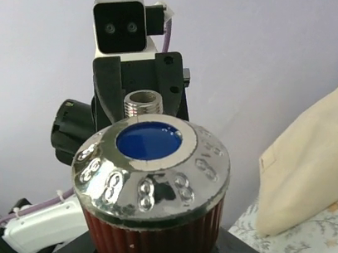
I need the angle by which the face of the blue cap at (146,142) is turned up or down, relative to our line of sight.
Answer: up by 56 degrees
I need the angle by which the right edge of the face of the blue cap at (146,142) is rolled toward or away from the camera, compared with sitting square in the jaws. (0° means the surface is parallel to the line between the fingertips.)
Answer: toward by 1 degree
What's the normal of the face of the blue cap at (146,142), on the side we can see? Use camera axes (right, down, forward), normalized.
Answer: (-0.01, -0.85, -0.52)
